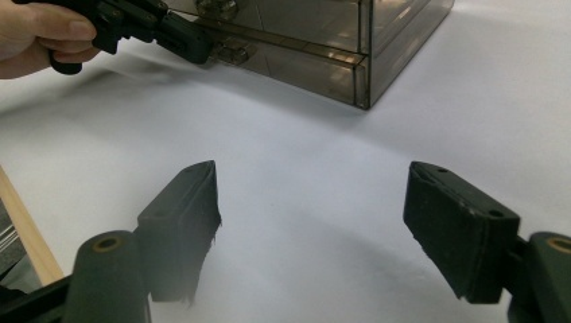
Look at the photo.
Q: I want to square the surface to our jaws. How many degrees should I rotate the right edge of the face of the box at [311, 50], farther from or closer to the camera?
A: Turn it farther from the camera by 39 degrees
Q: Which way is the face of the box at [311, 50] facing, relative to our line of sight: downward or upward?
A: Down
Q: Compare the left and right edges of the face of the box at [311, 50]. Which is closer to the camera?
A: Right
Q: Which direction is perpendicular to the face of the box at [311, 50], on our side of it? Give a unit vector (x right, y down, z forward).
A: x=-0.63, y=0.67, z=-0.39
